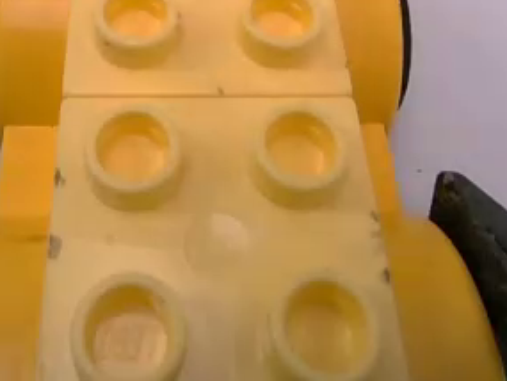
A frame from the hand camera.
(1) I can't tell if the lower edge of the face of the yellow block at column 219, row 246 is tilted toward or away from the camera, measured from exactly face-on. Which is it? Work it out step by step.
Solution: Normal (right, down, forward): x=0.11, y=-0.37, z=-0.92
Result: Toward
